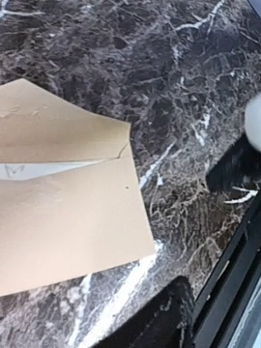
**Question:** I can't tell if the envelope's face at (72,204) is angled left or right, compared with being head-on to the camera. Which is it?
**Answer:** Right.

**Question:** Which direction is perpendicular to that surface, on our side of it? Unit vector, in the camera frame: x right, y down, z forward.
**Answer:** (0.42, -0.21, -0.88)

